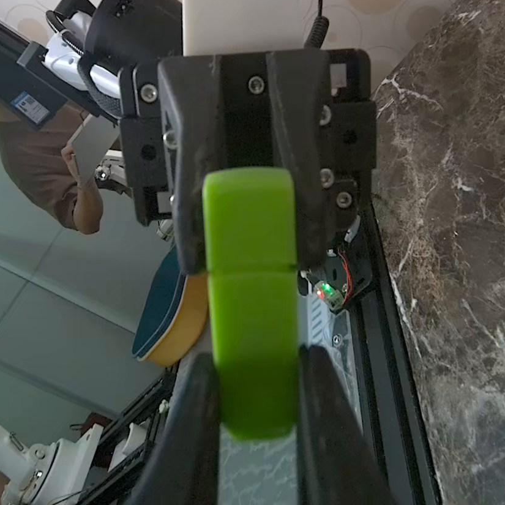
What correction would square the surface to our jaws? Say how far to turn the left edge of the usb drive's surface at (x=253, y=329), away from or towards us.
Turn it 2° away from us.

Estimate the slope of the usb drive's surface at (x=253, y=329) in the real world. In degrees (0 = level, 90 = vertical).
81°.

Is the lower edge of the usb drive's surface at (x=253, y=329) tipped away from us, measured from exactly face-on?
Yes.

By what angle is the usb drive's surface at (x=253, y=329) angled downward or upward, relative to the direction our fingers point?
20° up.

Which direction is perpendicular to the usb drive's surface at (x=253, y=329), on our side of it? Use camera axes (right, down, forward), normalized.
(0.01, 0.37, -0.93)

